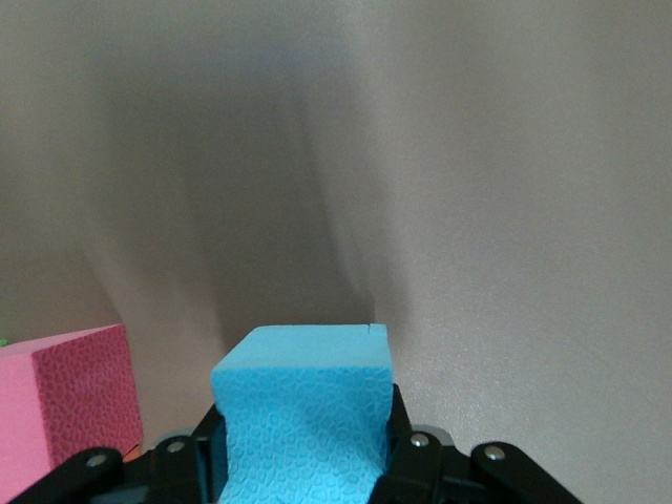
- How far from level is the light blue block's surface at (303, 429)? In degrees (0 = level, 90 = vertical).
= 2 degrees
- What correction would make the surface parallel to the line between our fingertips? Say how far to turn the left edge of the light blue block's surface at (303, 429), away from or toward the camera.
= Turn it 3 degrees toward the camera
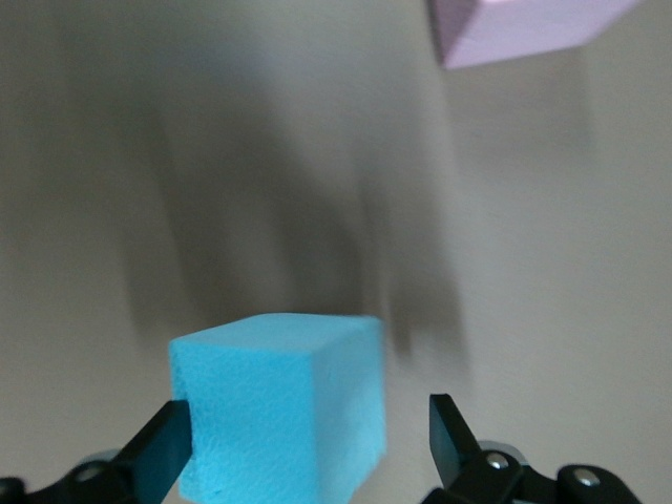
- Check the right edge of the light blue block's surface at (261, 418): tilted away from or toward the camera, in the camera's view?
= Toward
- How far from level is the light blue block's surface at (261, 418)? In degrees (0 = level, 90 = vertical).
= 19 degrees
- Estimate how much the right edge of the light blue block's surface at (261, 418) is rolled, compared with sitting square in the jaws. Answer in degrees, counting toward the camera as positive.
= 21
